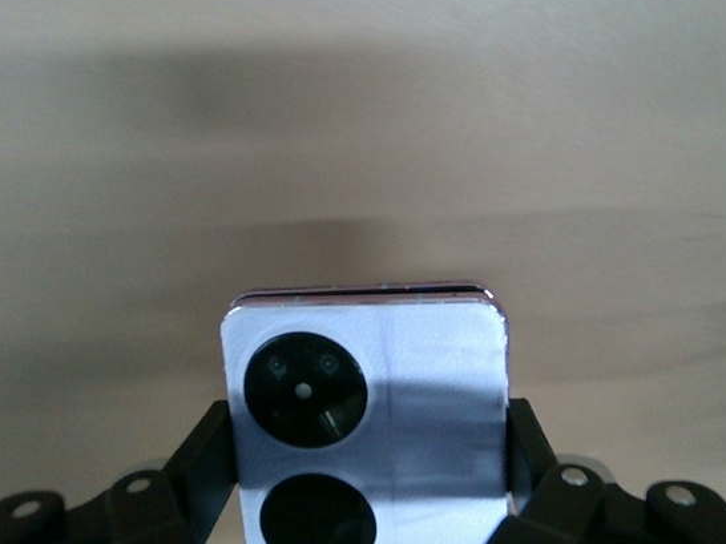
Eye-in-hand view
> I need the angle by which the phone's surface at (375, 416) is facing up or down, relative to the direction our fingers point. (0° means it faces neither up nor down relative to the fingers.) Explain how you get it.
Normal (right, down, forward): (-0.10, 0.26, -0.96)
Fingers: (0.07, -0.20, 0.98)
Result: 3° down
